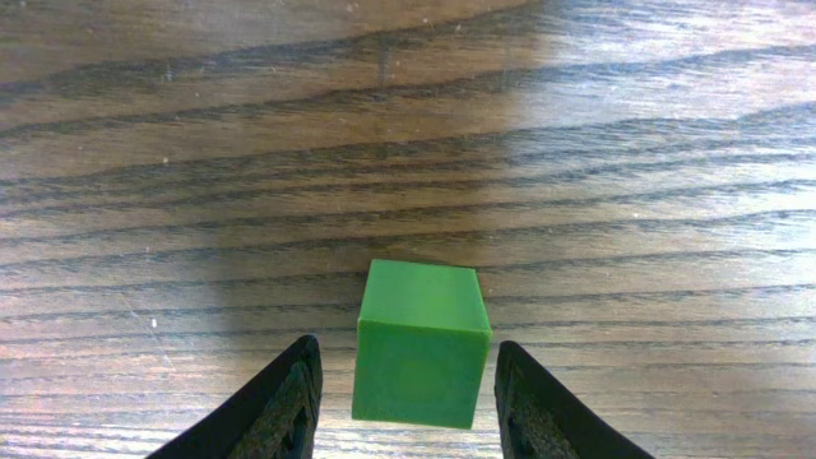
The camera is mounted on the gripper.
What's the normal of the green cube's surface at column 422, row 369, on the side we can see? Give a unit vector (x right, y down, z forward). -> [-0.02, 0.28, -0.96]
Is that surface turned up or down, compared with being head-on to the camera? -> Down
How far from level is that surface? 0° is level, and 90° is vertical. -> 6°
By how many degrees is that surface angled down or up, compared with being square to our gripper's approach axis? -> Up by 18°
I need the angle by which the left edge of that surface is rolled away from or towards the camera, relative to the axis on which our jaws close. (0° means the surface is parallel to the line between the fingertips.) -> Towards by 3°
